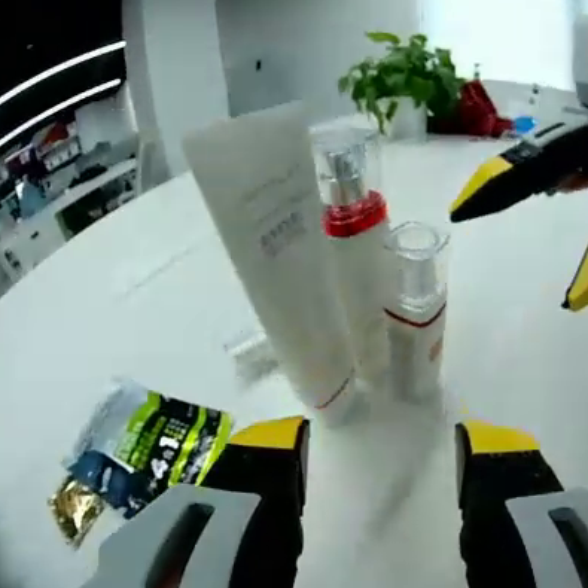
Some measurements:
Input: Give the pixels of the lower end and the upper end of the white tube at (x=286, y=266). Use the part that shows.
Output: (x=341, y=416) and (x=246, y=112)
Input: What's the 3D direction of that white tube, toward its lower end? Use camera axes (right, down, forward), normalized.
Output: (0.27, 0.79, 0.55)
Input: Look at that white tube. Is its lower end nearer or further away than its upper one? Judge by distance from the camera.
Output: further away
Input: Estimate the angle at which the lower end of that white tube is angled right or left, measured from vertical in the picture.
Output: right by 17 deg
